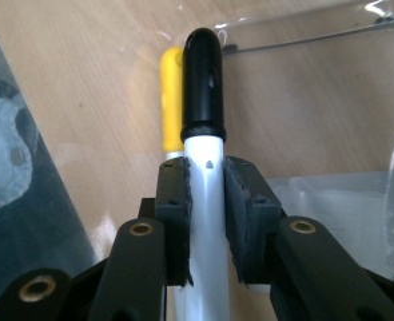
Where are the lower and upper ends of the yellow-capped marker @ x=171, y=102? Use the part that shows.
x=172, y=155 and x=171, y=46

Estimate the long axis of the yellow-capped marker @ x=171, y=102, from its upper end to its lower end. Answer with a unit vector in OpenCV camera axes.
(0.00, 1.00, 0.04)

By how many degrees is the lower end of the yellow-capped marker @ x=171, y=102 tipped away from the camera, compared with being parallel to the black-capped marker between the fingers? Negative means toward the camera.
9

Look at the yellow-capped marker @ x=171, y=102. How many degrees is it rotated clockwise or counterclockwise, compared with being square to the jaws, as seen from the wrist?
Counterclockwise by 1 deg.

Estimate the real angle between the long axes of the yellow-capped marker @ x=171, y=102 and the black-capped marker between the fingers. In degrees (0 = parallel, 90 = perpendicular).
9 deg.

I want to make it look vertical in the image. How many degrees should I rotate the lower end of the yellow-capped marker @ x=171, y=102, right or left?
0 deg.

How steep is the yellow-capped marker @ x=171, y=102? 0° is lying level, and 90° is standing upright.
3 deg.

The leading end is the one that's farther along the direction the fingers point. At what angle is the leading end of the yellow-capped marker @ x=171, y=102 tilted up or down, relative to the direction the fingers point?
Up by 74 deg.

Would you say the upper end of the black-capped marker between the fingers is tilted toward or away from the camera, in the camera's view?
Away from the camera.

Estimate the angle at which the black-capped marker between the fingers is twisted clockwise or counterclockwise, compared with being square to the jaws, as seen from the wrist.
0 deg.

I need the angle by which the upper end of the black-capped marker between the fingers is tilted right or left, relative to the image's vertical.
0 deg.

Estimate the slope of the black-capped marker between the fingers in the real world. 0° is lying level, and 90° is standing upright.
6 deg.

